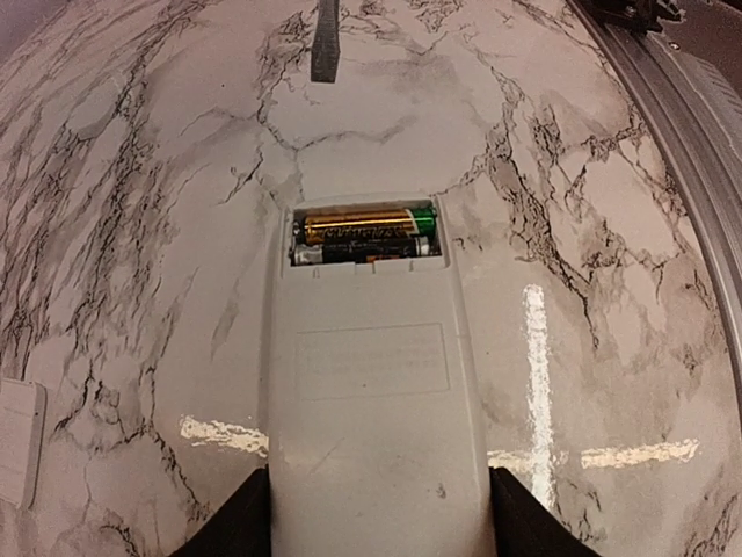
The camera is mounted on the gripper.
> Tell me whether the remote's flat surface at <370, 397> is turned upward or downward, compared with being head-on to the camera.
Up
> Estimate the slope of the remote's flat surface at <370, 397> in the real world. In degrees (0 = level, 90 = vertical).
2 degrees
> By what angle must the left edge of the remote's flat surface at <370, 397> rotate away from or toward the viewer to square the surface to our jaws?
Turn it toward the viewer by 1 degree
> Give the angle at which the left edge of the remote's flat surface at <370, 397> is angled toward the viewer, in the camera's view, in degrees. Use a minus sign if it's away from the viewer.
-3
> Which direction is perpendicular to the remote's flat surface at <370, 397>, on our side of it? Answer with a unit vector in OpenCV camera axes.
[-0.05, -0.51, -0.86]
